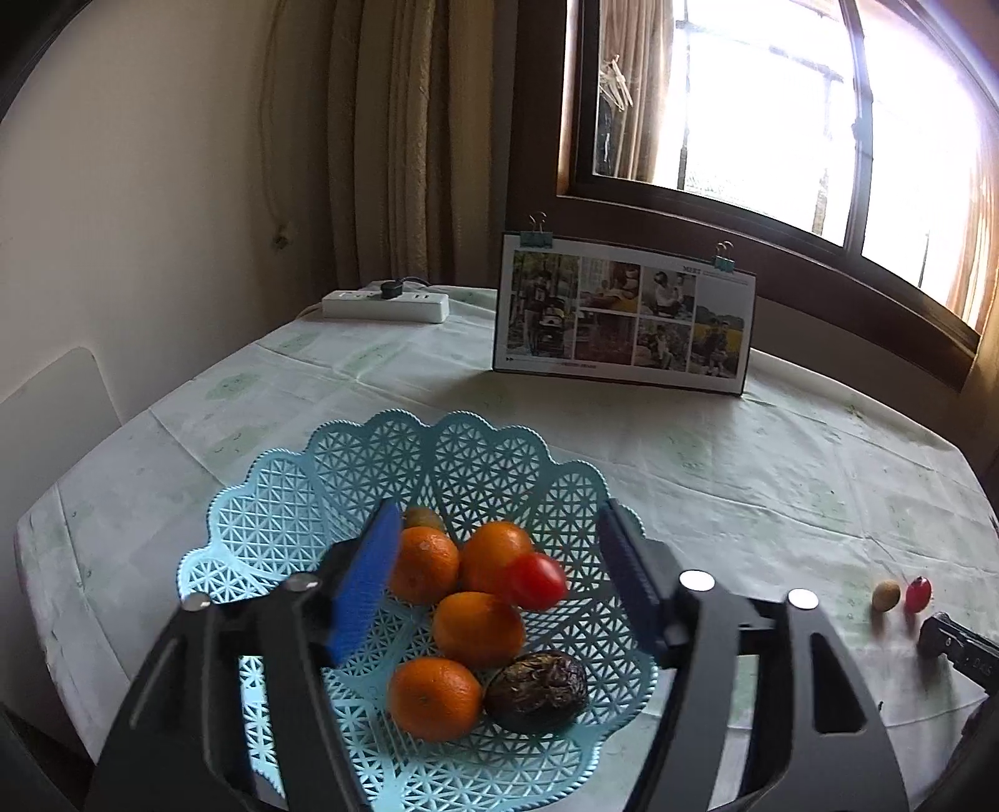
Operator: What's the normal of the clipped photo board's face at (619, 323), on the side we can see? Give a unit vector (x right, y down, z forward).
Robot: (-0.06, 0.26, -0.96)
